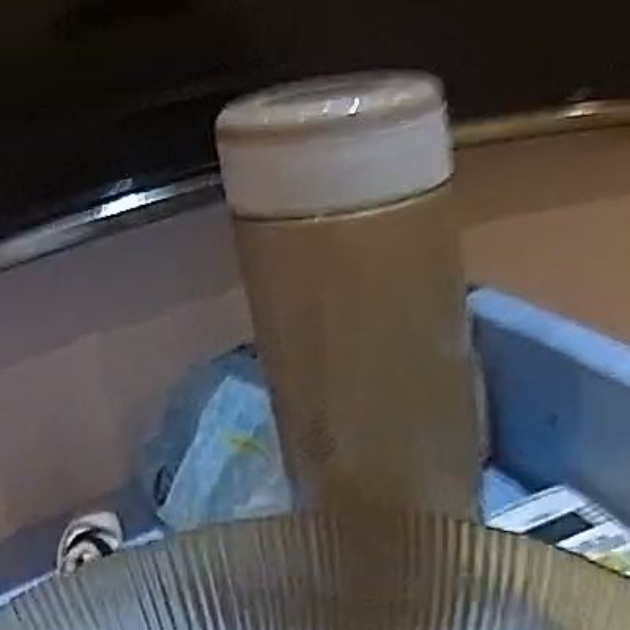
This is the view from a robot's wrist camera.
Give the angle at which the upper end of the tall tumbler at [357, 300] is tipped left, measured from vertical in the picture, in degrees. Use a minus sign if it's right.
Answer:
10
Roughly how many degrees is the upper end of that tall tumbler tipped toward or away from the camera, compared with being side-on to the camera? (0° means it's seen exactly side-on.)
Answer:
Toward by 22 degrees
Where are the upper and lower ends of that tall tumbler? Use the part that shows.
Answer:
[316, 78] and [397, 526]
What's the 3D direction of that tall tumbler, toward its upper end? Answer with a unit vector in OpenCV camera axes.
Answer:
(-0.19, -0.91, -0.36)
